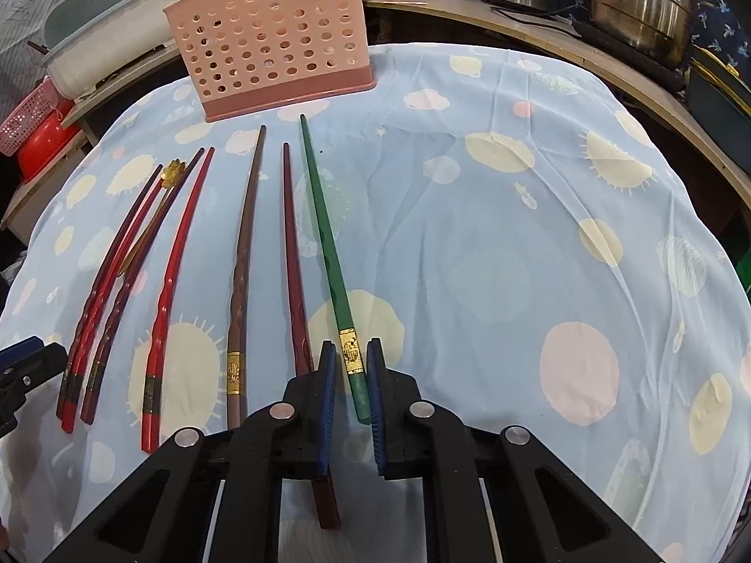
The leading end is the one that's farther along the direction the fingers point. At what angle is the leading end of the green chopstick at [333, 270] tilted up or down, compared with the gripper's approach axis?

41 degrees up.

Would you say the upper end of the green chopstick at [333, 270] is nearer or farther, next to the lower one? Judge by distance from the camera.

Farther.

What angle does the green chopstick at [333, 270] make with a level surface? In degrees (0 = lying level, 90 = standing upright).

0 degrees.

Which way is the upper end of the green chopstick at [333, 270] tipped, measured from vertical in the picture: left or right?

Left.

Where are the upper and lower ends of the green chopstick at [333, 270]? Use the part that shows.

[302, 114] and [367, 425]

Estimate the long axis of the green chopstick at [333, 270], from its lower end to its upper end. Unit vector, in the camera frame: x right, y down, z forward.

(-0.24, -0.82, 0.52)

